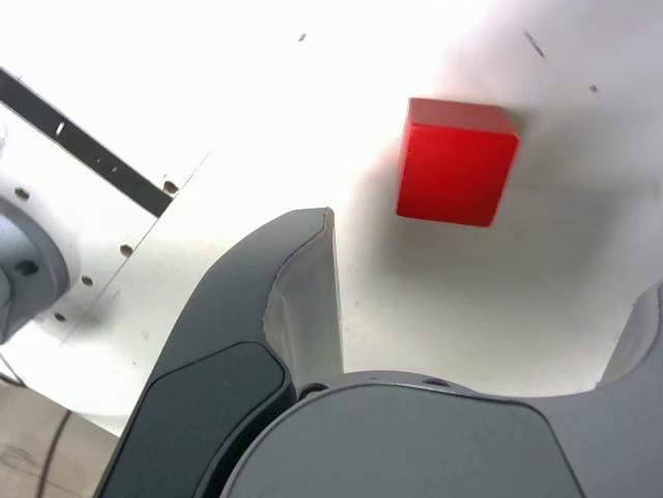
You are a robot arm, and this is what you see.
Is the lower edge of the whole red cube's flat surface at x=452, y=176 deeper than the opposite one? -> yes
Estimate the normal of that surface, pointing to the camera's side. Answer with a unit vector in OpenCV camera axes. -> (-0.16, 0.55, -0.82)
